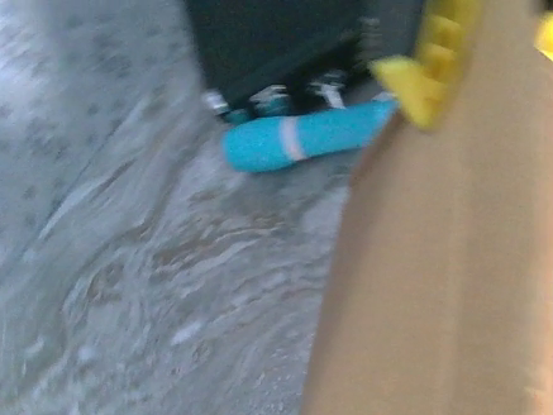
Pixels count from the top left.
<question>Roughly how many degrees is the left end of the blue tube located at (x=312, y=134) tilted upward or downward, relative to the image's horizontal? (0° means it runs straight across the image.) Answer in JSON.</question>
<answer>{"direction": "down", "degrees": 13}</answer>
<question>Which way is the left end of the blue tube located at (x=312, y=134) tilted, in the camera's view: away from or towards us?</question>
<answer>Away.</answer>
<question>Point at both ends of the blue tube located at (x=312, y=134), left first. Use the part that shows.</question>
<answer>(x=225, y=154) and (x=398, y=116)</answer>
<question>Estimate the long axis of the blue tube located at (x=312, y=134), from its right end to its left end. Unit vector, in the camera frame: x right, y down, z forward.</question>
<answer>[-0.91, 0.19, 0.38]</answer>
